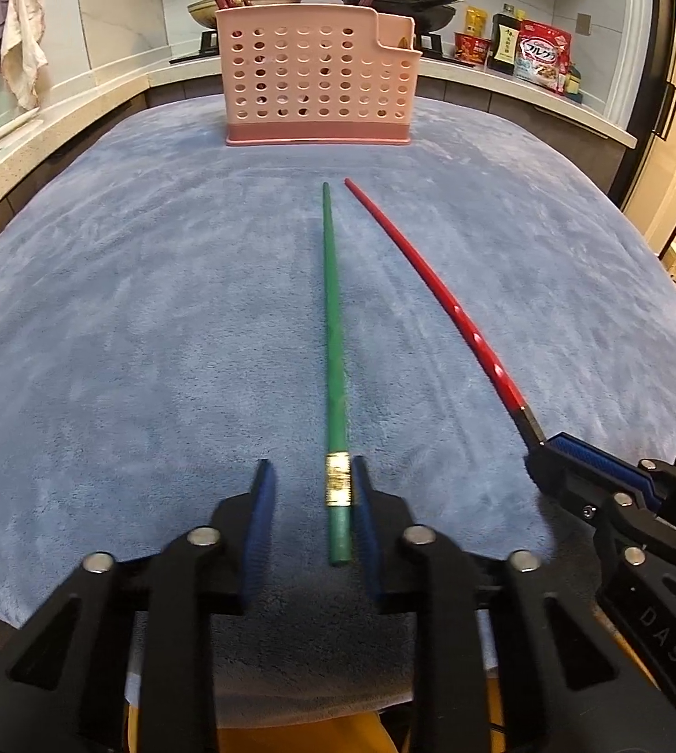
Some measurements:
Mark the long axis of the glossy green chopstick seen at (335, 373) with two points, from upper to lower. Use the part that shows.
(325, 182) and (340, 564)
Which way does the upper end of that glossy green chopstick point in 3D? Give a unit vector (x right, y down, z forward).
x=-0.04, y=-0.84, z=0.54
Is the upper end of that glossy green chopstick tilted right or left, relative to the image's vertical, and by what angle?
left by 2 degrees
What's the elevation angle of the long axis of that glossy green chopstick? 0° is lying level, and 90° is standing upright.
1 degree
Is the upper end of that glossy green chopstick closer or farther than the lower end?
farther
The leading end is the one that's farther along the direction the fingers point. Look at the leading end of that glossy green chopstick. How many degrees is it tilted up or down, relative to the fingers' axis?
up by 42 degrees
